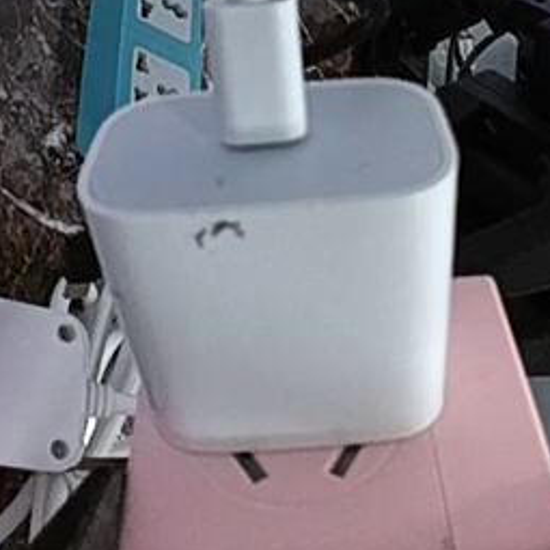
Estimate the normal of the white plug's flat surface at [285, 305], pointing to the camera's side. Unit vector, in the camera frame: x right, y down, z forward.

(0.05, 0.61, -0.79)

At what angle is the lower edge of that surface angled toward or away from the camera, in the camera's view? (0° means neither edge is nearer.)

40° away

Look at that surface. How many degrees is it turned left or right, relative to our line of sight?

5° right

